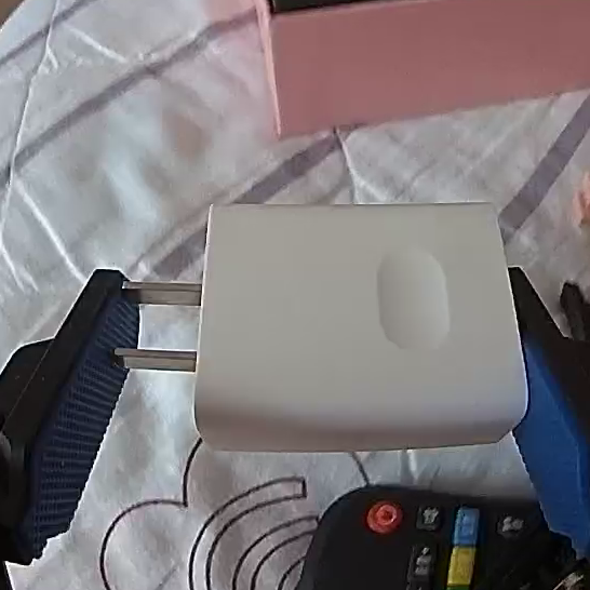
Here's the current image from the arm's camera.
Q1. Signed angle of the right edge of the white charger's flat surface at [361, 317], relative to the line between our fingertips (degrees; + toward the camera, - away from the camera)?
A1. 0

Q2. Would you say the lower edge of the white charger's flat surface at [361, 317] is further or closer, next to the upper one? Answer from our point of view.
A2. closer

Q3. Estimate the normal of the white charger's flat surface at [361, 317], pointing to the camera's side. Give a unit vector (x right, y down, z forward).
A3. x=0.00, y=-0.41, z=-0.91

